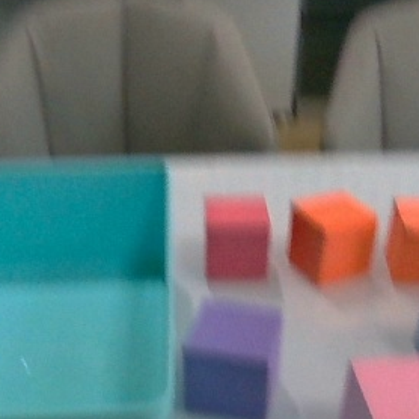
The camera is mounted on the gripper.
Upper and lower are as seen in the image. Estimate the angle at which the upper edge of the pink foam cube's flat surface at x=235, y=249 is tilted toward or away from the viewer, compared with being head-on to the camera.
toward by 31°

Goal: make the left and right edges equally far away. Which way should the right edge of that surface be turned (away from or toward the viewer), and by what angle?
turn it toward the viewer by 4°

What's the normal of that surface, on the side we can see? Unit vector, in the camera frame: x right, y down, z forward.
x=0.02, y=0.46, z=-0.89

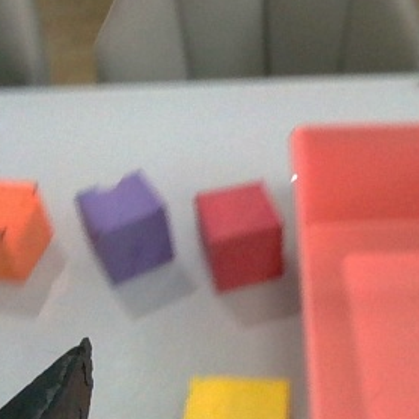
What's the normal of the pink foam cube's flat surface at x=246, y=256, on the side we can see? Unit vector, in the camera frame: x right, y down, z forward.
x=0.20, y=0.62, z=-0.76

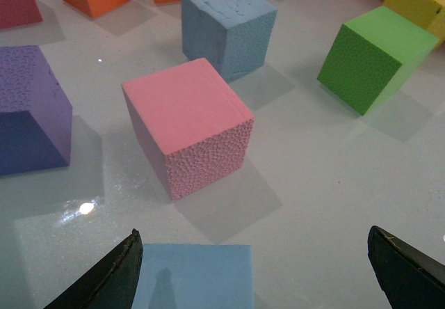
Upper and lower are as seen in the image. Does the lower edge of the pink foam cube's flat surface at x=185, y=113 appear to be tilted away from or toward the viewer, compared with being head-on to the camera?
toward

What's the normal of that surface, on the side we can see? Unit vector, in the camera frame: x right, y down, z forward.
x=0.08, y=-0.55, z=-0.83

